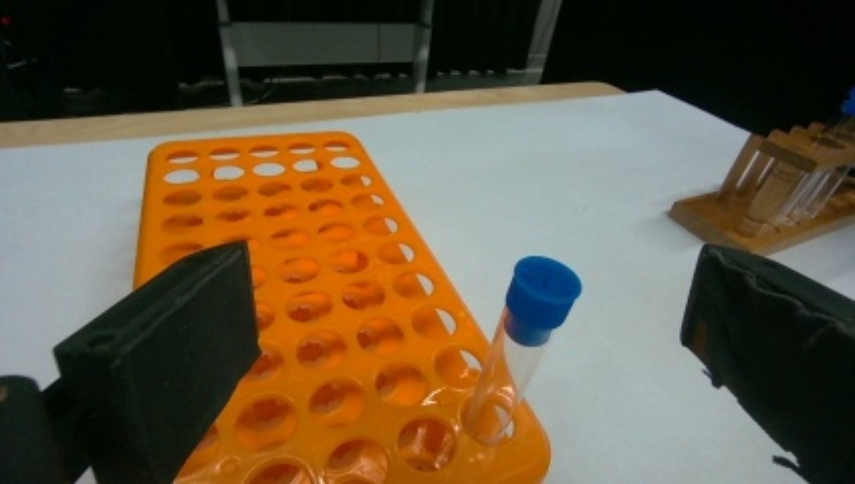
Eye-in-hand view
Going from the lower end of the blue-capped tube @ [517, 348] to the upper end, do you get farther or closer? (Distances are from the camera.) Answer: closer
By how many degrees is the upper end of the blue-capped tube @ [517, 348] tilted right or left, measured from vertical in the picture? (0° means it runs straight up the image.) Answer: 24° right
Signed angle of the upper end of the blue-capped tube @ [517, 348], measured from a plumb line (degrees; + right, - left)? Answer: 2
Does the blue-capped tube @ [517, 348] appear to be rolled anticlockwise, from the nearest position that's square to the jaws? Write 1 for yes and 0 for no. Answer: 0
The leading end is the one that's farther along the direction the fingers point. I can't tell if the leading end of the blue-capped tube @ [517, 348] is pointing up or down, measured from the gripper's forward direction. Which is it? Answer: down
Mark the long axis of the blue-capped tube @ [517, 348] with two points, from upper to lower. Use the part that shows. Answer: [557, 261] and [476, 439]
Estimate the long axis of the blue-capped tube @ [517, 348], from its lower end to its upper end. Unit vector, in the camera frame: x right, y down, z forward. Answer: [0.13, -0.75, -0.65]
